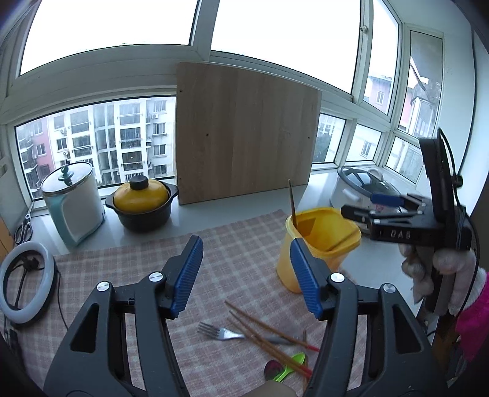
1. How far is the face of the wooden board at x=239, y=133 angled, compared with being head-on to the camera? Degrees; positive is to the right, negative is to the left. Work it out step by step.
Normal (right, down, forward): [0.49, 0.42, -0.77]
Result: 28
